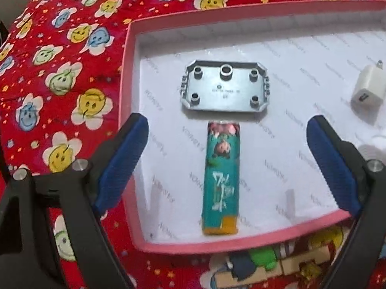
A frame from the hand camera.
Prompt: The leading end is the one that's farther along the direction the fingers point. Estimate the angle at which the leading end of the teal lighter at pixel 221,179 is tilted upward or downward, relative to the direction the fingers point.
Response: Upward by 40 degrees.

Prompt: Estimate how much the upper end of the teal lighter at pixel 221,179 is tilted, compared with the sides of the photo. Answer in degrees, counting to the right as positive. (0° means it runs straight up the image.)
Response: 2

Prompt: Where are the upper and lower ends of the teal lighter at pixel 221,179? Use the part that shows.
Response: 223,122 and 219,234

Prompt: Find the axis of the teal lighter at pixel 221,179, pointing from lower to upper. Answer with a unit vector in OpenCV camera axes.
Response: (0.09, -0.97, 0.21)

